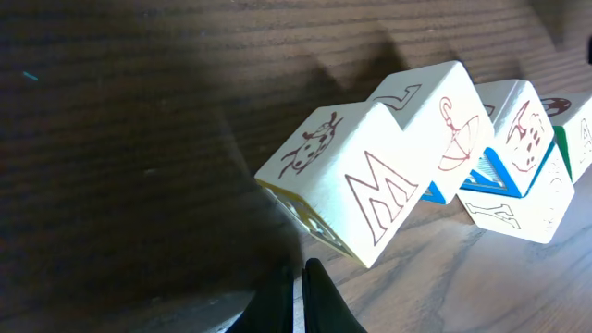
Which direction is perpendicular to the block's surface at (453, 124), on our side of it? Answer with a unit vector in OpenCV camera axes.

[0.48, 0.08, -0.88]

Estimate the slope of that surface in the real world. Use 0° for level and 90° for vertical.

1°.

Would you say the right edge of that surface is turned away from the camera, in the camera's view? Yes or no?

Yes.

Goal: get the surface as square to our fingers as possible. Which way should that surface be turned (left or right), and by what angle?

Turn it 31° left.

